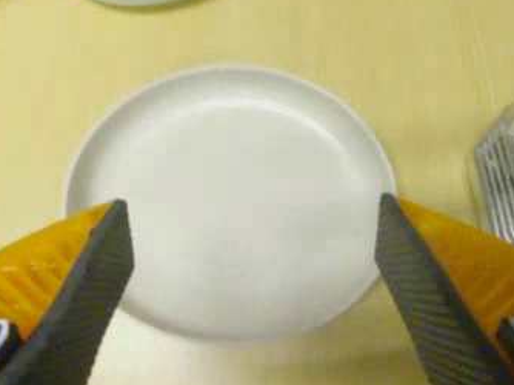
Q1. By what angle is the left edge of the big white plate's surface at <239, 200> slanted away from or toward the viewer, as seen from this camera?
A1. 4 degrees away.

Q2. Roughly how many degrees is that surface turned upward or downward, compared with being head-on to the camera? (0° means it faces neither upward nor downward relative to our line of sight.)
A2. 16 degrees up.

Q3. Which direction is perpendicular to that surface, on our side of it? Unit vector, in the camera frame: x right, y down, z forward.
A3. (-0.04, -0.29, -0.96)

